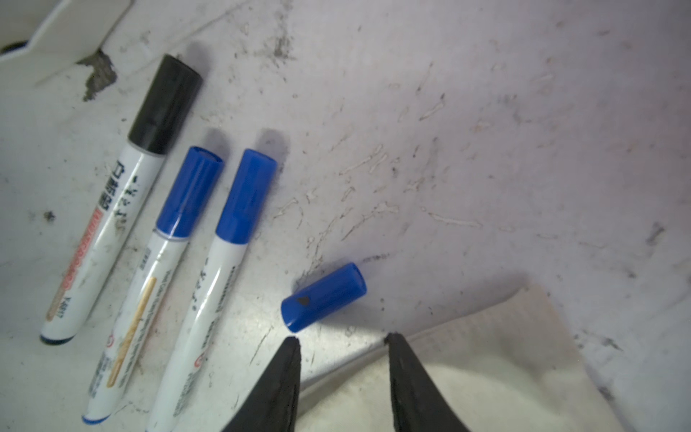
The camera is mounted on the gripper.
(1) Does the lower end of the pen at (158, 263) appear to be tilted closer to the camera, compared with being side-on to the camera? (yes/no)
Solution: no
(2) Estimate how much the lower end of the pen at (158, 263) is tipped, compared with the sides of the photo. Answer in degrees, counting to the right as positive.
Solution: -24
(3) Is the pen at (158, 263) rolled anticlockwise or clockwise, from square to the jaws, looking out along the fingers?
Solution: clockwise
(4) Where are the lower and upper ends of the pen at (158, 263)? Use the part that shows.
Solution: (88, 424) and (207, 150)
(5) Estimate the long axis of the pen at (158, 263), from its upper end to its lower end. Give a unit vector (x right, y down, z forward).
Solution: (-0.51, 0.84, 0.17)
